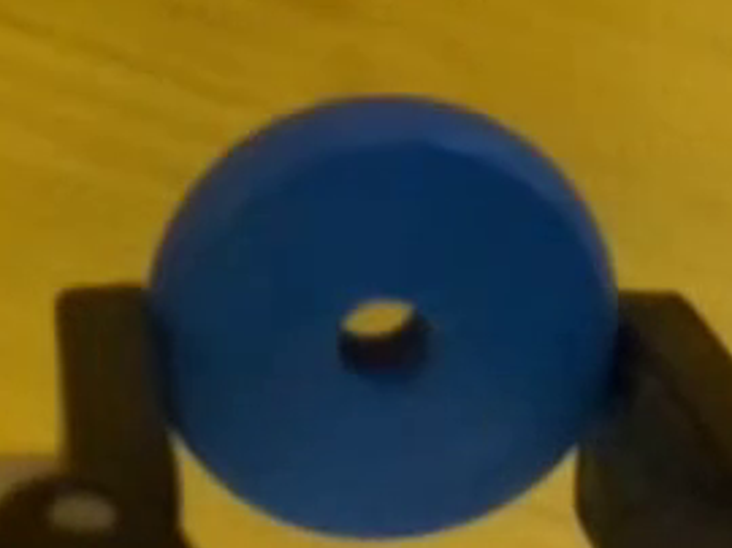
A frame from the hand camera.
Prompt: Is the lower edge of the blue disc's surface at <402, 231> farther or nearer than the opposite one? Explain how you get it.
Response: Normal (right, down, forward): (0.18, 0.38, -0.91)
Result: Farther

